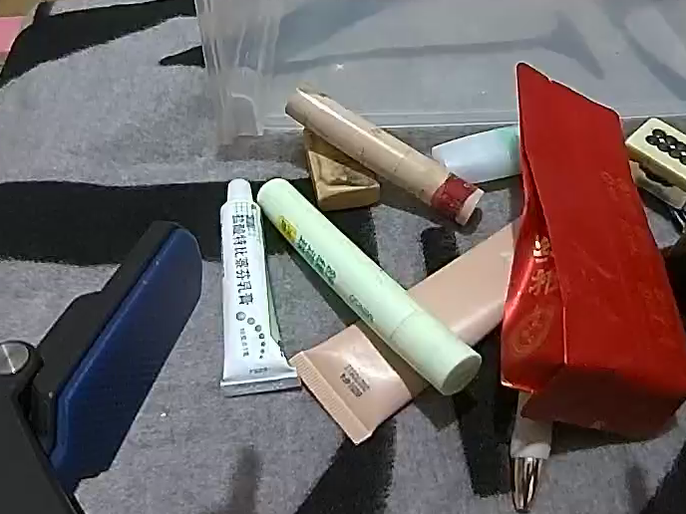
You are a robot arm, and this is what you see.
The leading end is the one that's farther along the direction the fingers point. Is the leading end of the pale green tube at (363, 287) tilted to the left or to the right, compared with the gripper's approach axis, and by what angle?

42 degrees left

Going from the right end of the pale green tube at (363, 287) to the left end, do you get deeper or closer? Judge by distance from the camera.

deeper

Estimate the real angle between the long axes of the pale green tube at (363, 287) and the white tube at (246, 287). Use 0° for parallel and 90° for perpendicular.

28 degrees

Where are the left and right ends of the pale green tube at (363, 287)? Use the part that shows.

(263, 185) and (469, 382)

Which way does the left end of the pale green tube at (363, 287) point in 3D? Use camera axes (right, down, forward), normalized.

(-0.55, -0.54, 0.63)

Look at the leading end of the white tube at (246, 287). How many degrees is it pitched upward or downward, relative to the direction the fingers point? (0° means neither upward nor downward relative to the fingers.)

24 degrees up

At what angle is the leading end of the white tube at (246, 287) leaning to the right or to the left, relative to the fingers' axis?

17 degrees left

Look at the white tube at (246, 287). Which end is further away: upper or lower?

upper

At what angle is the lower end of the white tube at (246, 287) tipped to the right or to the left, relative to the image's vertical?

6 degrees right

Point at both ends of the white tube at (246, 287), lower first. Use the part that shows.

(259, 394) and (238, 178)

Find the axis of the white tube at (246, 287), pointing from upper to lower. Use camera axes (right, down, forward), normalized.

(0.16, 0.82, -0.54)

